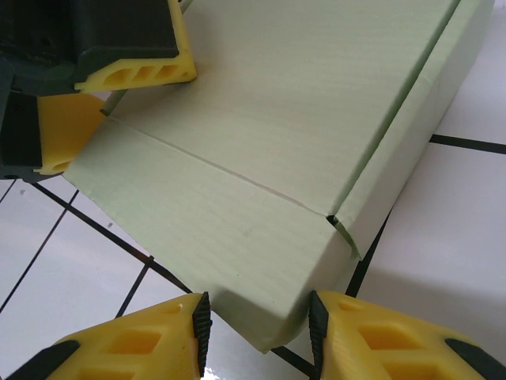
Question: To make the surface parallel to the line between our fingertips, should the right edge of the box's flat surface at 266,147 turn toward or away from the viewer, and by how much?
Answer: Turn it away from the viewer by 26°

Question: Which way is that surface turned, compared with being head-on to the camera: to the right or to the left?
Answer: Left

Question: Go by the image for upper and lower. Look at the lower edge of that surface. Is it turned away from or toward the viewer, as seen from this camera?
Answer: Toward

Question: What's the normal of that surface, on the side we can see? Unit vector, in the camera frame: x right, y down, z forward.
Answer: x=-0.46, y=-0.40, z=-0.79

